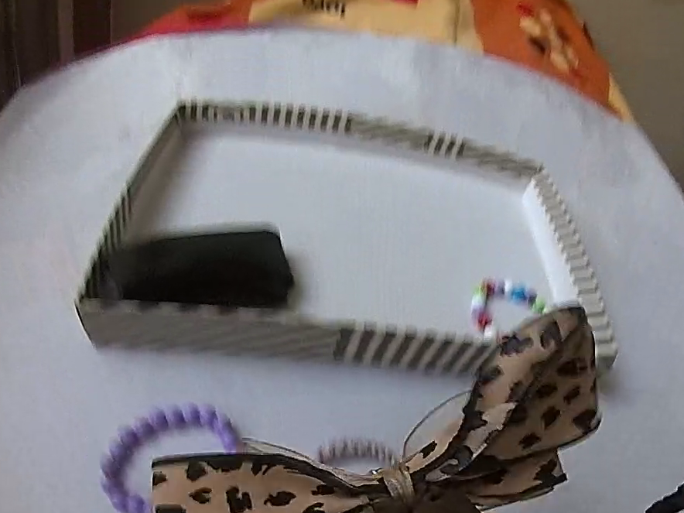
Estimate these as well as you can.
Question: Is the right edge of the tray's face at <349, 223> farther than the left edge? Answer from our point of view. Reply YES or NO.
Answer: YES

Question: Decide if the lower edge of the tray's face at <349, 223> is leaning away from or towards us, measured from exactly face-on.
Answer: towards

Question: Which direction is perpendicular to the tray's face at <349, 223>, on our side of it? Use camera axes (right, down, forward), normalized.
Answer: x=0.20, y=-0.69, z=-0.70

